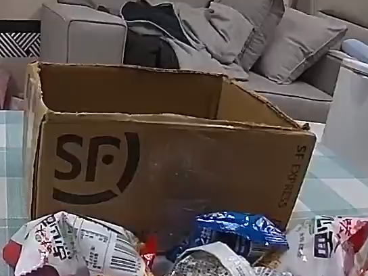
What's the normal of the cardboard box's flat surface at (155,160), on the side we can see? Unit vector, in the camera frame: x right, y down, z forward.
(0.41, 0.37, -0.83)

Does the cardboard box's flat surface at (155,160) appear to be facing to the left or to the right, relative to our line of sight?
Right.

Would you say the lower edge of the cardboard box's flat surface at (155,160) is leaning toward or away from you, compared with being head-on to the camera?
Away.

